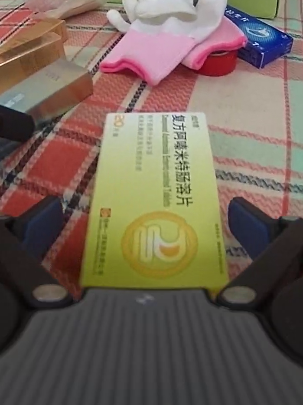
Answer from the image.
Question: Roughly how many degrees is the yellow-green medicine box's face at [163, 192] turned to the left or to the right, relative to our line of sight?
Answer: 1° left

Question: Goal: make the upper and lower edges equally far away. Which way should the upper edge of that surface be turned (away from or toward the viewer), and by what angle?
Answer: turn it 35° toward the viewer

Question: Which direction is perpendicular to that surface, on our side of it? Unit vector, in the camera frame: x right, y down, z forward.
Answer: x=-0.04, y=-0.55, z=-0.83

